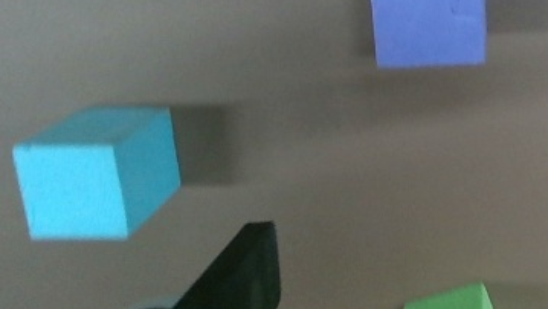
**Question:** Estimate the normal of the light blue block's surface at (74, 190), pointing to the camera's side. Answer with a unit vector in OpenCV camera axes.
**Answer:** (-0.32, 0.45, -0.83)

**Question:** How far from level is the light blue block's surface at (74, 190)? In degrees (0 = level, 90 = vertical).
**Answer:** 1 degree

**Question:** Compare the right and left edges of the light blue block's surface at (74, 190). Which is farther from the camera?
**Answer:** the left edge

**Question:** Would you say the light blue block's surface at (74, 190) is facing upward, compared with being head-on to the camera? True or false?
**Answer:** false

